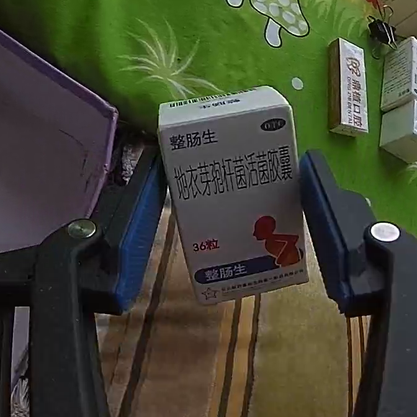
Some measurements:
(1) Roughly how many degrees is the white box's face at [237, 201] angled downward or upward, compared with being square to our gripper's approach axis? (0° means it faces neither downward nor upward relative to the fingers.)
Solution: 16 degrees upward.
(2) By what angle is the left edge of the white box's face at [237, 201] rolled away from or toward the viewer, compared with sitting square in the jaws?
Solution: 9 degrees toward the viewer.
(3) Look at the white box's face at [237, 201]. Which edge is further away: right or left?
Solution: The right edge.
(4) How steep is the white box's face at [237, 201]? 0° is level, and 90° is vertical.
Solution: 31 degrees.
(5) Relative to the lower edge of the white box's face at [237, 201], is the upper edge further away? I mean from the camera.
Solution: No.
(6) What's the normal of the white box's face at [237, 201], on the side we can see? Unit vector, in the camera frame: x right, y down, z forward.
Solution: (0.11, 0.38, -0.92)
